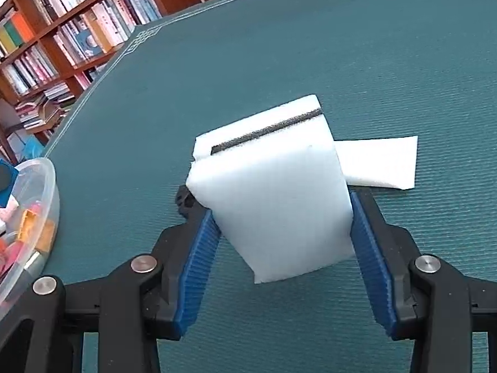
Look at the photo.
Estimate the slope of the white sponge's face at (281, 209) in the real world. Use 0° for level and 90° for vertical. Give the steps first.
Normal (right, down, forward): (-0.03, 0.61, -0.79)
Up: (-0.45, -0.57, -0.69)
Result: 78°

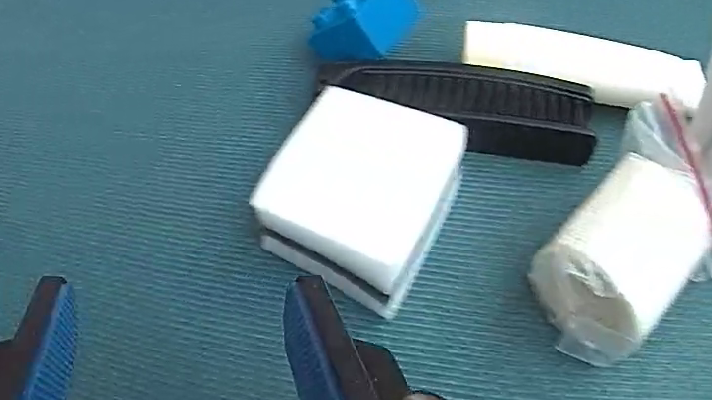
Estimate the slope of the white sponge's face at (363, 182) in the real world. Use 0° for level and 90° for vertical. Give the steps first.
Normal (right, down, forward): (-0.06, -0.58, -0.81)
Up: (-0.06, -0.61, -0.79)
Result: 2°

